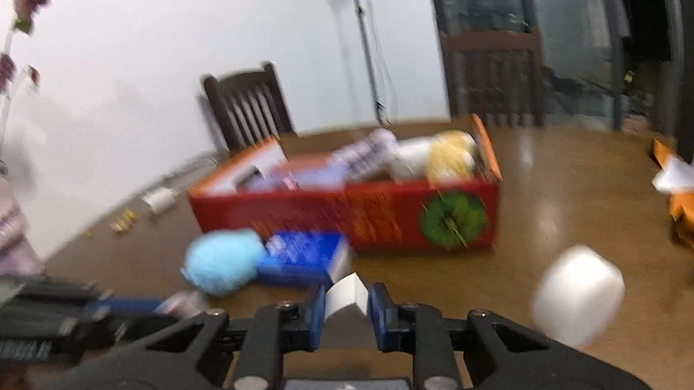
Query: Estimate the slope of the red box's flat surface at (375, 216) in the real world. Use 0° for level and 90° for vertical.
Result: 89°
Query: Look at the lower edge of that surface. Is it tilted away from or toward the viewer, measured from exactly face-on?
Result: Away
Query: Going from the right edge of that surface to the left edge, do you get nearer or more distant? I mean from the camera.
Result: More distant
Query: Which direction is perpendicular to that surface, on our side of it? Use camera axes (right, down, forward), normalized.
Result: (-0.28, 0.46, -0.84)
